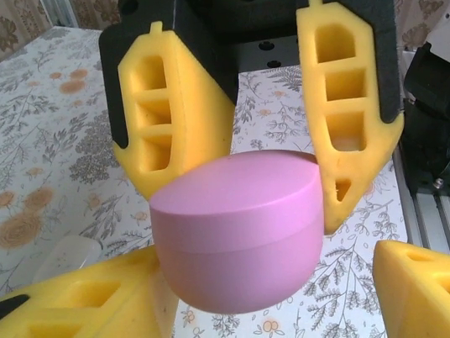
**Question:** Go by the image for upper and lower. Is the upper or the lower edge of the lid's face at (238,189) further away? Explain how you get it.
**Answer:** Normal (right, down, forward): [-0.17, -0.94, -0.29]
Result: upper

